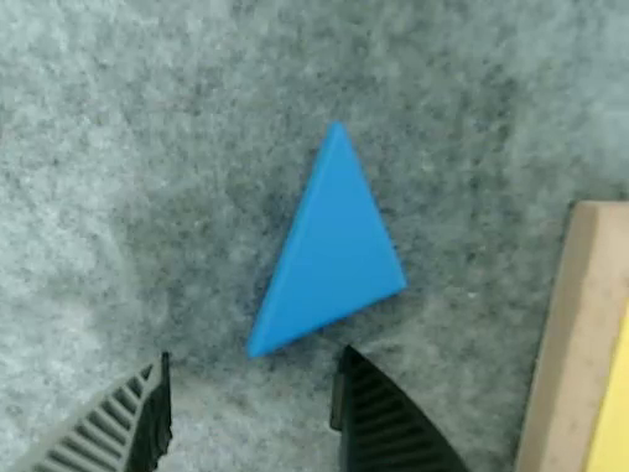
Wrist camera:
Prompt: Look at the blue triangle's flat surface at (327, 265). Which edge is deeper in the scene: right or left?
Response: the right edge

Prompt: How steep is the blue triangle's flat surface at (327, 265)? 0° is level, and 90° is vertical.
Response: 4 degrees

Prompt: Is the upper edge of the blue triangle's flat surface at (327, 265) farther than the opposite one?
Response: no

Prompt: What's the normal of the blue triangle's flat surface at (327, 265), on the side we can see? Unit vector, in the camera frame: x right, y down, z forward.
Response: (0.14, 0.12, -0.98)

